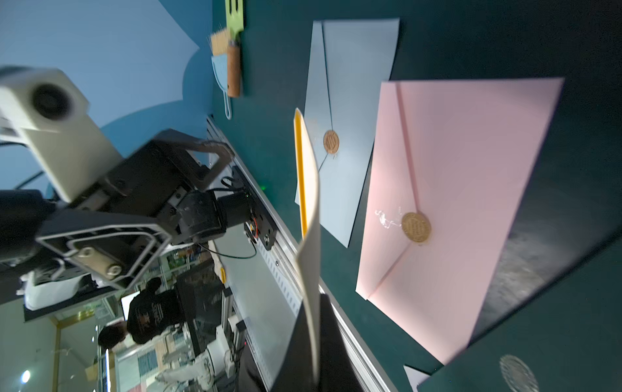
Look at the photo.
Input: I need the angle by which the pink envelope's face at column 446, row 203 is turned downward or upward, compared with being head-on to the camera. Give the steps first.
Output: Normal (right, down, forward): x=-0.78, y=0.22, z=-0.59
Result: 16° down
